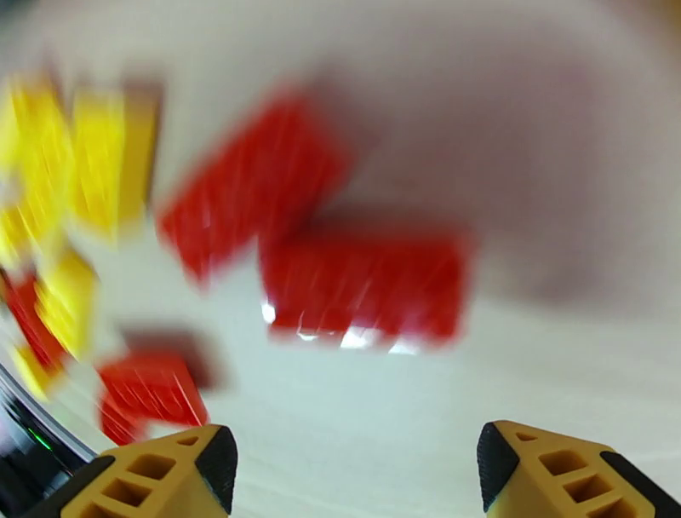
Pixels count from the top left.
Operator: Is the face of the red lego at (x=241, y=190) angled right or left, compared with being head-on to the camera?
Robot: left
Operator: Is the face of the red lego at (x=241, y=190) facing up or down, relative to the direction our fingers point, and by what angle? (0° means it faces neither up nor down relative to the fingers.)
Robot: up by 8°
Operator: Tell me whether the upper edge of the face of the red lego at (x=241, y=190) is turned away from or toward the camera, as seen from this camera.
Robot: toward the camera
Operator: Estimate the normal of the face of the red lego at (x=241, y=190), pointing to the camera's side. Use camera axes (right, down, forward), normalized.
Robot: [-0.20, 0.30, -0.93]
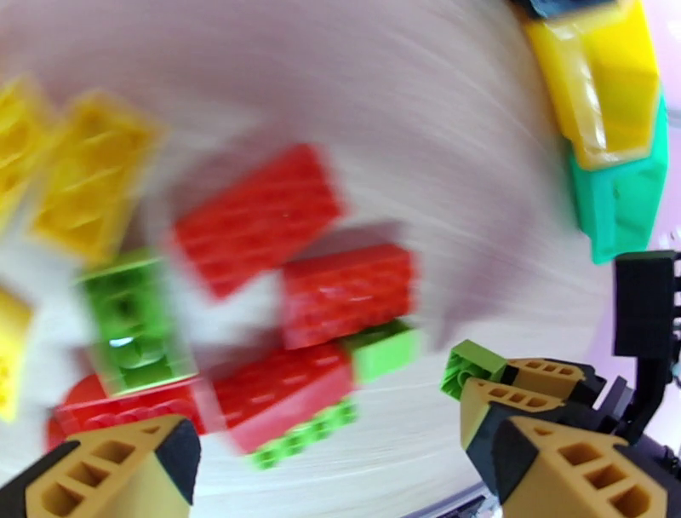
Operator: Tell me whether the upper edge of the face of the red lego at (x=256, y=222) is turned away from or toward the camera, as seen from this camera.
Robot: toward the camera
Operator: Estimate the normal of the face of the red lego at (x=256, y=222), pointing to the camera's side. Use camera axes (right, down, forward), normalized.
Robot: [0.48, 0.28, -0.83]
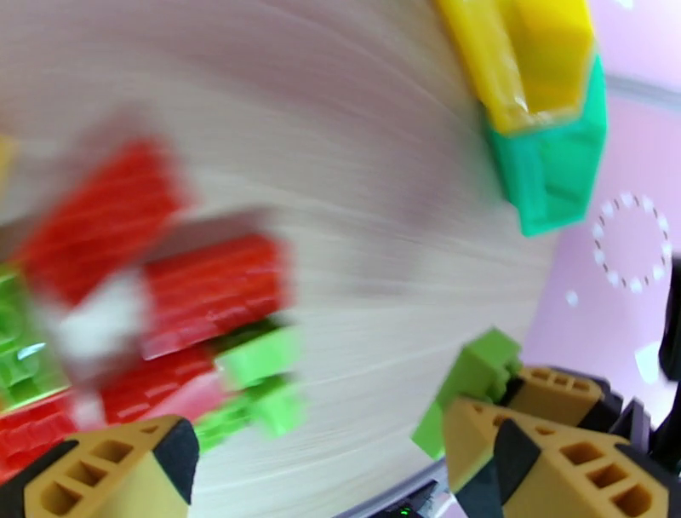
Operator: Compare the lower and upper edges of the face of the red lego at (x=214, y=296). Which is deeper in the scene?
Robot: the lower edge
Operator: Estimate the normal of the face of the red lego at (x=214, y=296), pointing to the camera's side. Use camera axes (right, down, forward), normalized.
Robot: [0.62, 0.23, -0.75]
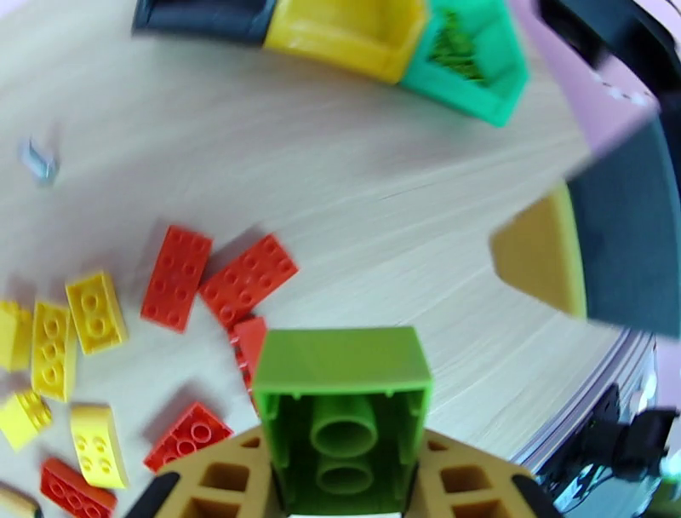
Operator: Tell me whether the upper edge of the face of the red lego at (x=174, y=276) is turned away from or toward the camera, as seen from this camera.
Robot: away from the camera
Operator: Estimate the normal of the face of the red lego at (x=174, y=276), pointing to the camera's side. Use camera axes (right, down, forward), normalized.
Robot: [0.29, -0.19, -0.94]
